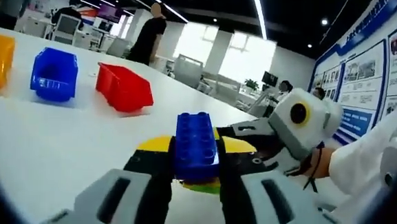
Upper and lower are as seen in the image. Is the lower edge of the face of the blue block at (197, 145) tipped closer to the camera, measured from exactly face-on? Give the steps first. Normal (right, down, forward): (-0.05, -0.84, -0.54)
Result: yes
